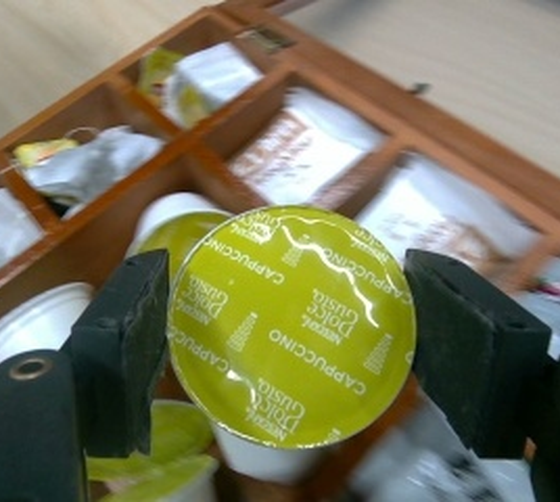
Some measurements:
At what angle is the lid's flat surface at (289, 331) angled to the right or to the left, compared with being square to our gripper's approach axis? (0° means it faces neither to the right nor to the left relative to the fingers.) Left by 6 deg.
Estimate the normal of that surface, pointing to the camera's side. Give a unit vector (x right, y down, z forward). [-0.01, -0.21, -0.98]
